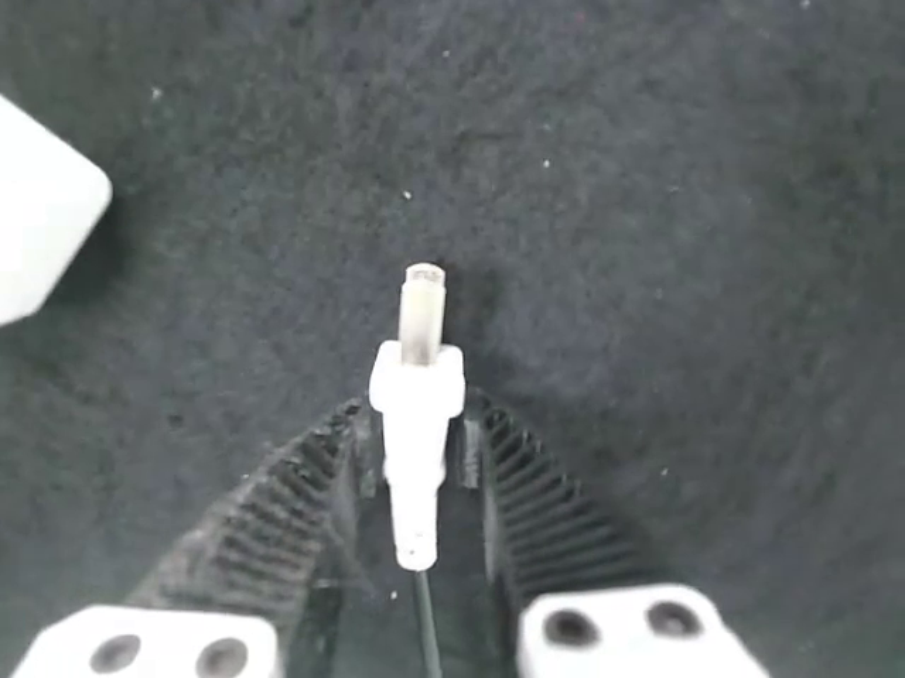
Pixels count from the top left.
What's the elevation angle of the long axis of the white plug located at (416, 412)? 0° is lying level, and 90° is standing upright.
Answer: 7°
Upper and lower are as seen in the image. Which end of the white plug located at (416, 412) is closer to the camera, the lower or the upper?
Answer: upper
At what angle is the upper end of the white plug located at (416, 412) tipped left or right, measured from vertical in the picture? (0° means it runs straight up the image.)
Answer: right by 2°
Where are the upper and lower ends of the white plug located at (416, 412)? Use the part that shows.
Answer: (420, 264) and (411, 571)
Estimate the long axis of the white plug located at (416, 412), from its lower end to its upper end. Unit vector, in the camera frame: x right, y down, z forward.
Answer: (0.05, -0.93, -0.37)
